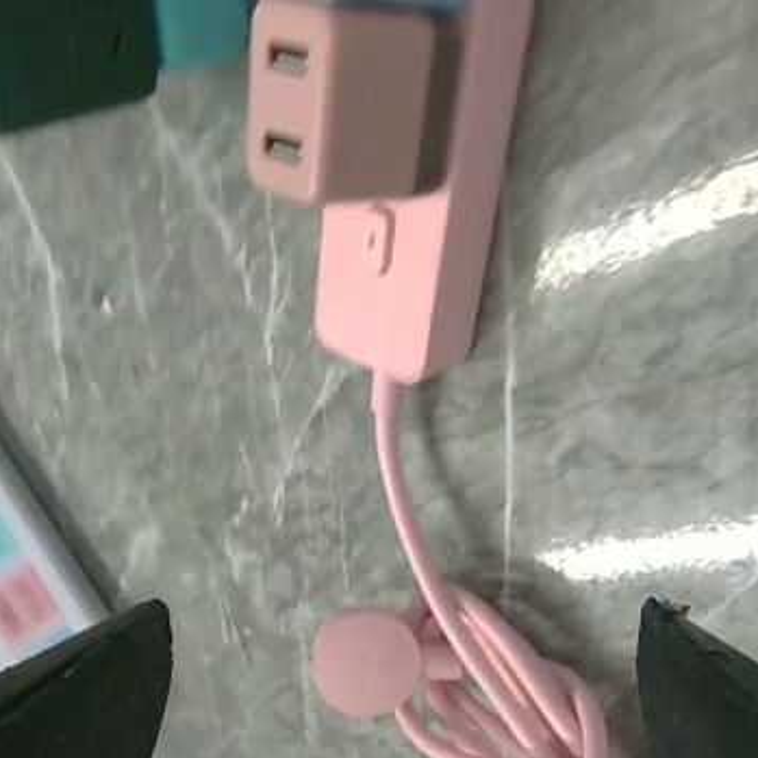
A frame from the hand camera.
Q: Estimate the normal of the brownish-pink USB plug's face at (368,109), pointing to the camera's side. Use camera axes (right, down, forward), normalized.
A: [0.69, 0.36, -0.63]
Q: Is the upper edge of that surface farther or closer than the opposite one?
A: Closer
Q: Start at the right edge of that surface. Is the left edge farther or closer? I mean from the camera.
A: Closer
